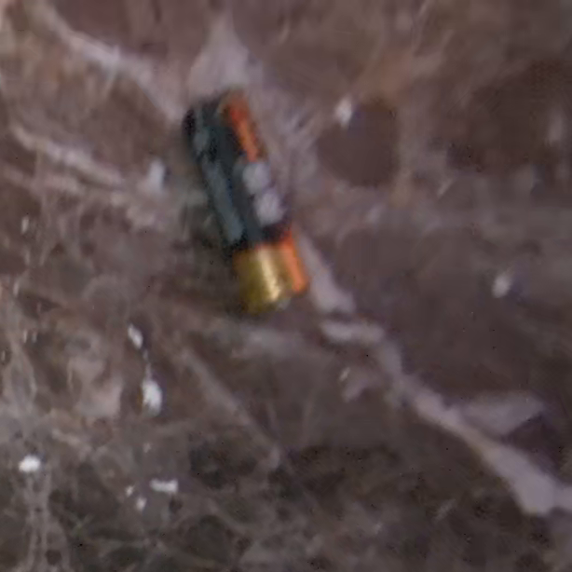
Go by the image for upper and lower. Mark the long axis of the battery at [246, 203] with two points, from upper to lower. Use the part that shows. [213, 94] and [278, 307]
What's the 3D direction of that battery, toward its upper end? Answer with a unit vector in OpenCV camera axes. (-0.34, -0.93, 0.13)
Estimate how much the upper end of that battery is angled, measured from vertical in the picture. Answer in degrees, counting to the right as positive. -17
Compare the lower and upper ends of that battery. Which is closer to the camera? lower
